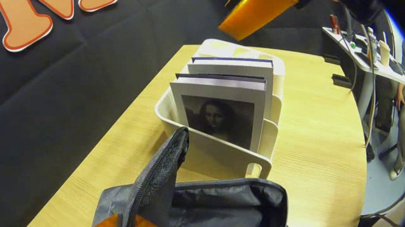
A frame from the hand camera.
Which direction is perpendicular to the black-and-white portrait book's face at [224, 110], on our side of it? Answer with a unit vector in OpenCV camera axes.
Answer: (-0.36, 0.63, -0.68)
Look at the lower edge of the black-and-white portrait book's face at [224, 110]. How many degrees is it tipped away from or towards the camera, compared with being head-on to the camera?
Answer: 40 degrees away.
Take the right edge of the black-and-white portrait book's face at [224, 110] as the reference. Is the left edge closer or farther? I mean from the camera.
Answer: Farther.
